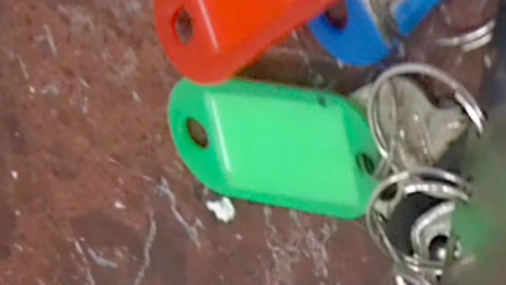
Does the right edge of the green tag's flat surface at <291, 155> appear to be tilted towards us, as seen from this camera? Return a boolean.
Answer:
True
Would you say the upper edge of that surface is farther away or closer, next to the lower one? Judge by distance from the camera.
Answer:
Closer
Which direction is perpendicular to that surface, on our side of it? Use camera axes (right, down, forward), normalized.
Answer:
(-0.50, 0.23, -0.83)
